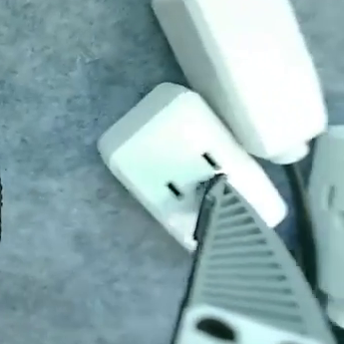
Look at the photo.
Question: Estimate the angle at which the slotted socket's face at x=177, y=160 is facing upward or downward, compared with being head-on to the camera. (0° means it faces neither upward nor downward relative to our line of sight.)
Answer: downward by 19 deg

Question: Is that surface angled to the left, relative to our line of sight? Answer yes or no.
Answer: no

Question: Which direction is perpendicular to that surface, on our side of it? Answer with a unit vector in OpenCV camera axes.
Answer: (0.26, 0.34, -0.90)

